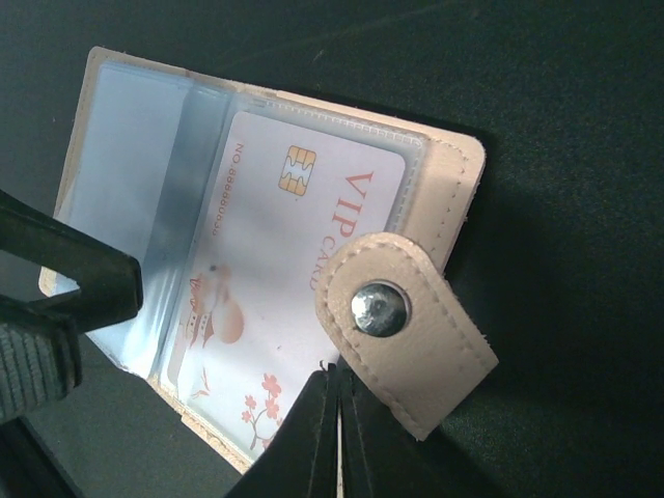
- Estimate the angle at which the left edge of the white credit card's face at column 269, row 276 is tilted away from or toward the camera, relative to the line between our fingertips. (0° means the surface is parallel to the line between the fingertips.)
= away by 30 deg
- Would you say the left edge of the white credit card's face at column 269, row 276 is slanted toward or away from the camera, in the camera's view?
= away
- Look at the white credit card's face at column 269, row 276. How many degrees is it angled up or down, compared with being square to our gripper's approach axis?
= up by 27 deg
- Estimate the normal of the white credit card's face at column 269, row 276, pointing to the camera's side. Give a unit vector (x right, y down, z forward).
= x=-0.51, y=-0.02, z=-0.86
